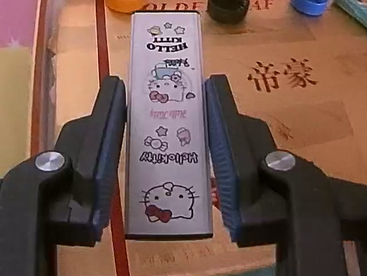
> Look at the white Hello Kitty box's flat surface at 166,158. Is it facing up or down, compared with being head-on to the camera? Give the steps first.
Normal (right, down, forward): x=0.01, y=-0.23, z=-0.97
Result: up
